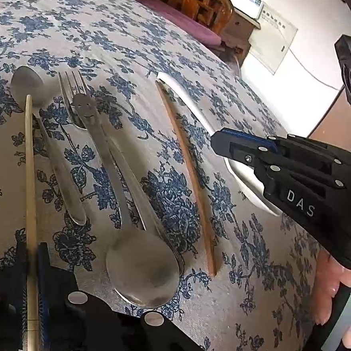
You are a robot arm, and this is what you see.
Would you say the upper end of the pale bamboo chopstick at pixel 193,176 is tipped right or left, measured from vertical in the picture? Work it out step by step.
Ends: upper 156,80; lower 213,277
Result: left
